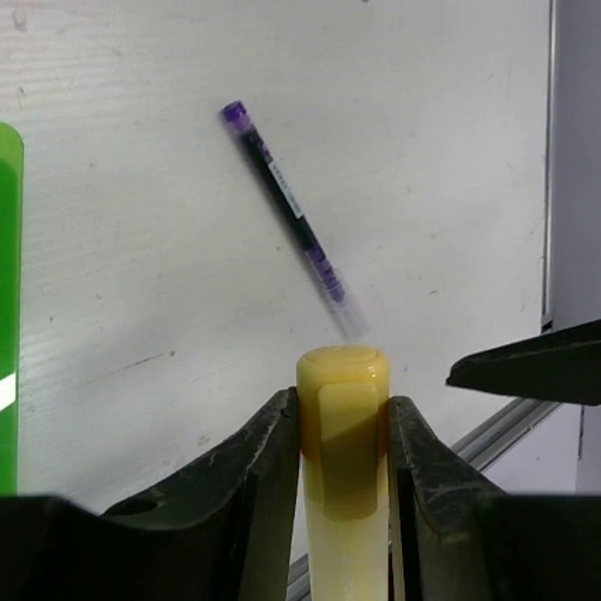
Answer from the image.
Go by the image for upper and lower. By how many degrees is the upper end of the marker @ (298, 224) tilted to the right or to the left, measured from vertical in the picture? To the left by 29°.
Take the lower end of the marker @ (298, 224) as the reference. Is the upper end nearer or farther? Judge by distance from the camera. Nearer.
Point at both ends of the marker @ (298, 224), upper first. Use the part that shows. (230, 103) and (359, 335)
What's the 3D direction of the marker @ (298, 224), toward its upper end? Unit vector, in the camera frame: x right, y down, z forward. (-0.44, -0.71, -0.55)
